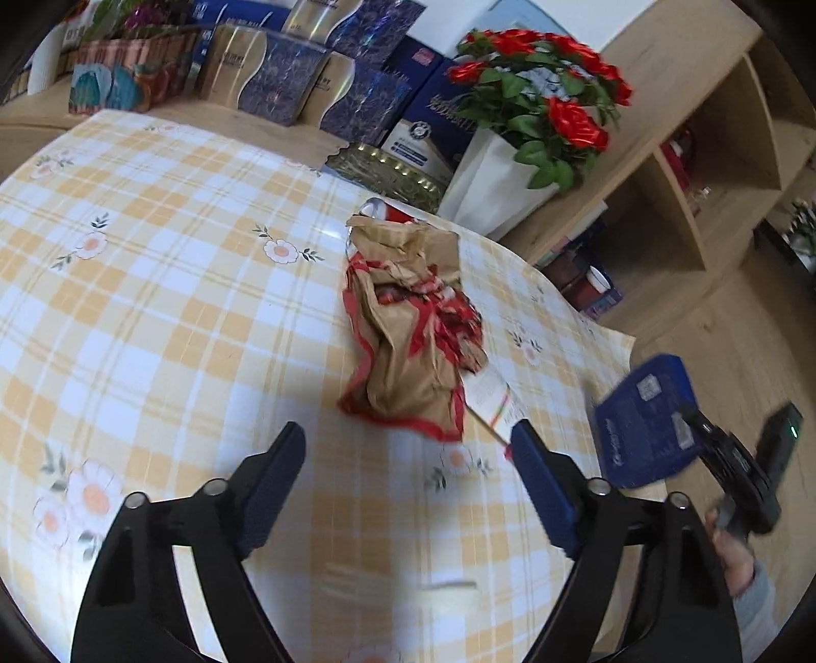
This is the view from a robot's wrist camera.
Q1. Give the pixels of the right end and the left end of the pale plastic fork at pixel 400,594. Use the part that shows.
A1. 481,596 and 321,580

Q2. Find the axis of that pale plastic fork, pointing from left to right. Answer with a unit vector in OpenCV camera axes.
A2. [0.83, 0.47, 0.30]

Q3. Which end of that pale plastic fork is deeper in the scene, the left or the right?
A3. The right end.

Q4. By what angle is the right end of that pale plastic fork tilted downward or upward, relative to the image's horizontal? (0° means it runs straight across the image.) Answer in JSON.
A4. {"direction": "down", "degrees": 6}

